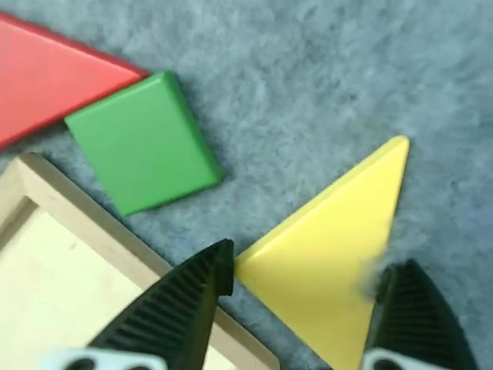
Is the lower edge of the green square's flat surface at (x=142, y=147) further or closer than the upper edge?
further
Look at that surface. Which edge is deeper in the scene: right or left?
the left edge
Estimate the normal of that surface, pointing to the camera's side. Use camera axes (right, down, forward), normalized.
[-0.12, 0.36, -0.93]
